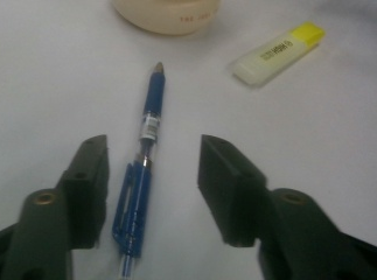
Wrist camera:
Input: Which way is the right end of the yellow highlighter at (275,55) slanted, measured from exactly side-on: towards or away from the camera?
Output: Away
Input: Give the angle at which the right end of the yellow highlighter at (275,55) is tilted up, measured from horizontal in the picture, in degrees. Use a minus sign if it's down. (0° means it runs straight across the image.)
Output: 32
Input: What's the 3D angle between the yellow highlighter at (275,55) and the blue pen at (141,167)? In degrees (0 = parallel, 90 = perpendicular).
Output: 40°
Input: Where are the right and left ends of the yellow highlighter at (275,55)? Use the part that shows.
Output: (321,27) and (237,79)
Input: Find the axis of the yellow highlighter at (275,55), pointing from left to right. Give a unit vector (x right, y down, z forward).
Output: x=0.67, y=-0.47, z=0.57
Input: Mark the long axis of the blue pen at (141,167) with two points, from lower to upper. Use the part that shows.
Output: (118,279) and (162,63)
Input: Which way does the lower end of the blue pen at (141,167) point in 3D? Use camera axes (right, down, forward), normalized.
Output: x=-0.08, y=0.83, z=-0.55
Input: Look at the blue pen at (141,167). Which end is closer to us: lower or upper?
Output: Lower
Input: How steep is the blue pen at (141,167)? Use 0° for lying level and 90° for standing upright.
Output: 3°
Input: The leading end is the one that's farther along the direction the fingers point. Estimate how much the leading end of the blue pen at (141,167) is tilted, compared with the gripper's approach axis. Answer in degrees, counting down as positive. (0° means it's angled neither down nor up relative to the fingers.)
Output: -41
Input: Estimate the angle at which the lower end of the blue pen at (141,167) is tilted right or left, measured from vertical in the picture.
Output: Left by 12°
